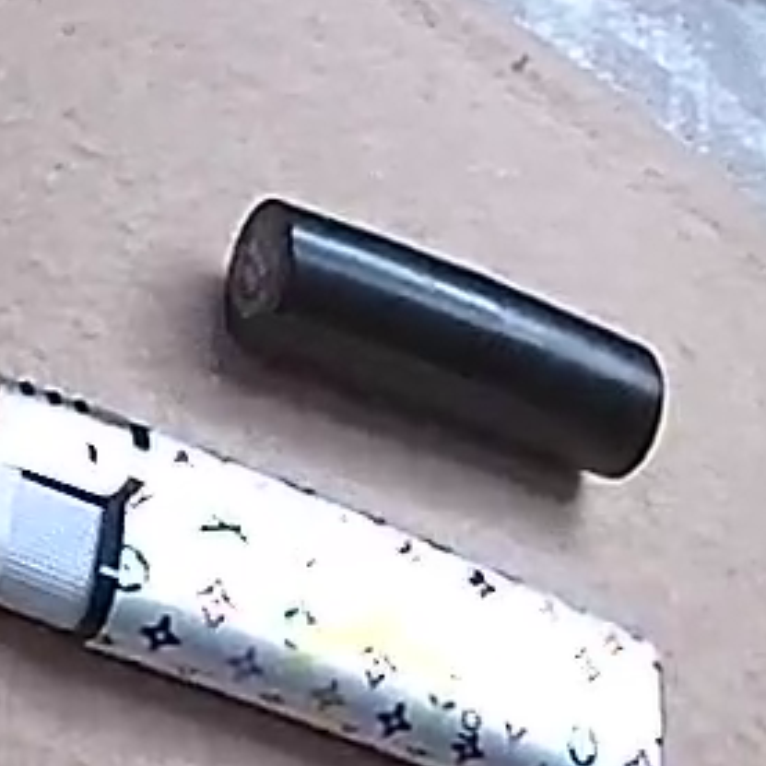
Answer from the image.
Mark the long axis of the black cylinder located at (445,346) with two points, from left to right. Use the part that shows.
(226,264) and (658,439)
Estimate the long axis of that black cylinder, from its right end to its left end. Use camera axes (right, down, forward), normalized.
(-0.85, -0.27, -0.45)
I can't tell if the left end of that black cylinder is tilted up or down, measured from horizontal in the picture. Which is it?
Up.
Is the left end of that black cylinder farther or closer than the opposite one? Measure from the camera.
Closer.
